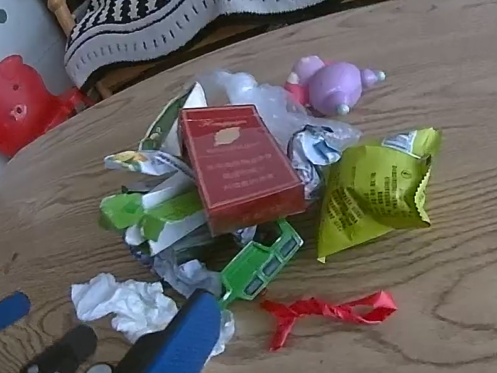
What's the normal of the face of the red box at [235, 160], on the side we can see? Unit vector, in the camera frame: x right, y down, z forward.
x=0.01, y=-0.69, z=-0.73
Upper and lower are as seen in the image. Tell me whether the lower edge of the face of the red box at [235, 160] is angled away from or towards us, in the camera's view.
towards us
